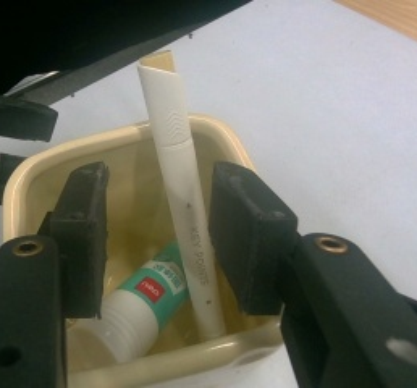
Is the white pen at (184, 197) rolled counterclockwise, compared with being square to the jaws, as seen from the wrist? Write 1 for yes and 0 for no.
1
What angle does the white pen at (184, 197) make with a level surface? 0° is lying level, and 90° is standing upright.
57°
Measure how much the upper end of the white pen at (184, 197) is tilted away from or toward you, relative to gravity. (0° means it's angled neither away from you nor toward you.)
32° away
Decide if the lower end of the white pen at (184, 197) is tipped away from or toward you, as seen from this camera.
Away
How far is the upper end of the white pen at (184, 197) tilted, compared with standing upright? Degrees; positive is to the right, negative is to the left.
-8
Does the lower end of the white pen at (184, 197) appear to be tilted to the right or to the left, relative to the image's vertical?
Right
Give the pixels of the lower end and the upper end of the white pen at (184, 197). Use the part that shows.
(210, 338) and (158, 60)
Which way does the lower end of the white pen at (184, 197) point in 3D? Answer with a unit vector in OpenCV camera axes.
(0.14, 0.89, 0.43)
